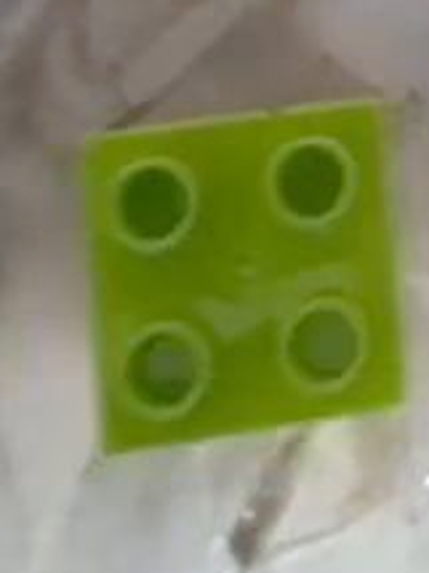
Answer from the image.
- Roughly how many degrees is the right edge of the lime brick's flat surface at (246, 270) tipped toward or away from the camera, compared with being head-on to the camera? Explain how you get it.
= Normal (right, down, forward): (-0.14, 0.11, -0.98)
Result: Toward by 7 deg.
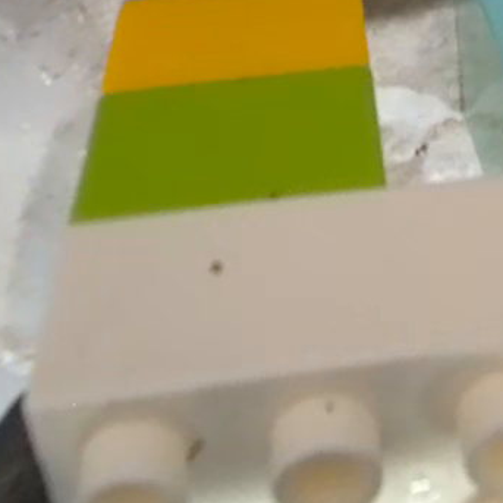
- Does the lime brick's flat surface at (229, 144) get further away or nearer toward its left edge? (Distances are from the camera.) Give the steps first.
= Normal (right, down, forward): (-0.12, -0.69, -0.71)
Result: Further away.
